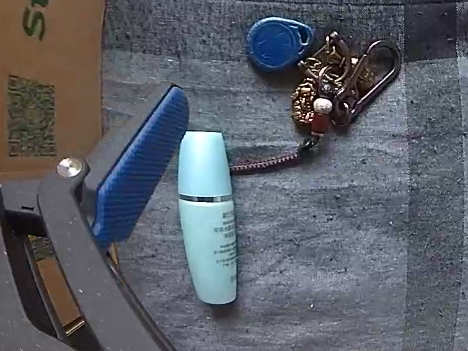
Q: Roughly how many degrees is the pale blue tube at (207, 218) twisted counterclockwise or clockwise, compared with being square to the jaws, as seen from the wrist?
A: counterclockwise by 5°
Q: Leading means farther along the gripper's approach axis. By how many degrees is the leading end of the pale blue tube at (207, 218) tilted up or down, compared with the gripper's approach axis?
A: up by 52°
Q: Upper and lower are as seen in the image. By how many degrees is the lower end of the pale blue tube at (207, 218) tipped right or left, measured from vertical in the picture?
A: right by 6°
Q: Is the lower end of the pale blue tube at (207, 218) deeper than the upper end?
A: yep
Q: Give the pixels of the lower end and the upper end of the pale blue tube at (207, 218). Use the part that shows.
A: (218, 304) and (201, 131)
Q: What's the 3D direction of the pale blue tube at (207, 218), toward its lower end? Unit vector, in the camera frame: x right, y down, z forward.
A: (0.03, 0.99, 0.11)
